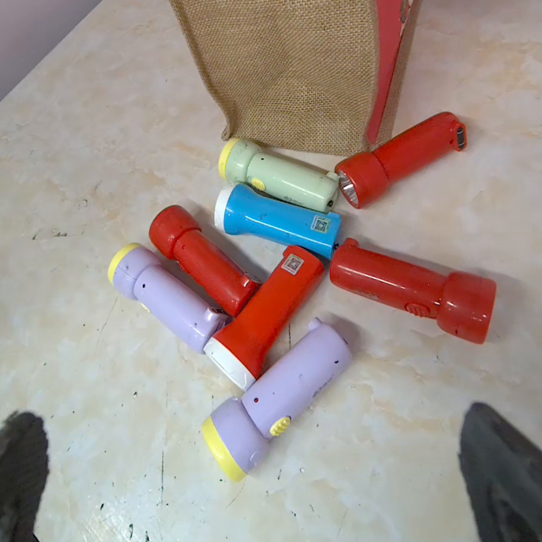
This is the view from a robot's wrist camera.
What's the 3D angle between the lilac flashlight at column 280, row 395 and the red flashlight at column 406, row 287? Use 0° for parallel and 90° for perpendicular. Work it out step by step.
Ends: right column 341, row 337; left column 215, row 458
Axis, left to right (right, down, forward): x=0.77, y=-0.61, z=0.18
Other ends: right column 491, row 316; left column 331, row 261
Other axis, left to right: x=0.84, y=0.30, z=-0.45
Result: 67°
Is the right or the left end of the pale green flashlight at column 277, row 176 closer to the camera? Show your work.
Ends: right column 334, row 202; left column 221, row 151
Axis, left to right (right, down, forward): x=0.86, y=0.43, z=-0.27
Result: Right
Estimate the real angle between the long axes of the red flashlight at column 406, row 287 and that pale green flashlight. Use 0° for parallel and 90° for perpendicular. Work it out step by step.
Ends: left column 331, row 261; right column 491, row 316
Axis, right to left (right, down, forward): x=-0.84, y=-0.30, z=0.45
Other ends: right column 334, row 202; left column 221, row 151
Other axis, left to right: x=0.86, y=0.43, z=-0.27
Result: 12°
